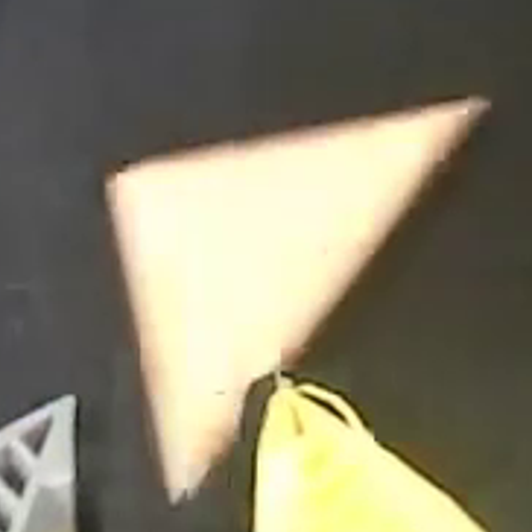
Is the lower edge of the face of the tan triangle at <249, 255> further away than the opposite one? yes
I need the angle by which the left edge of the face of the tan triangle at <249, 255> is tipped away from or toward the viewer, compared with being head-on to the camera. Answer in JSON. {"direction": "away", "degrees": 1}
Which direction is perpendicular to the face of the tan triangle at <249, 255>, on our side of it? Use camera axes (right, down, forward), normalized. (0.00, 0.18, -0.98)
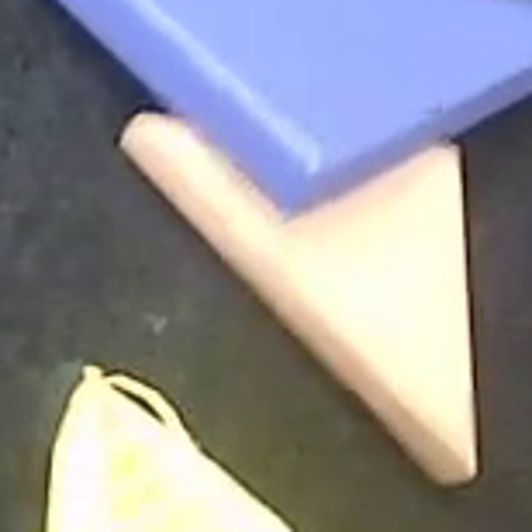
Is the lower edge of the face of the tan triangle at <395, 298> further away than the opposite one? no
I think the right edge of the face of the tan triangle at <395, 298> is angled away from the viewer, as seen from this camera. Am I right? yes
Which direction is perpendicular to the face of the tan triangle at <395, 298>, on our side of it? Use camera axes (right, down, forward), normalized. (0.40, -0.14, -0.90)
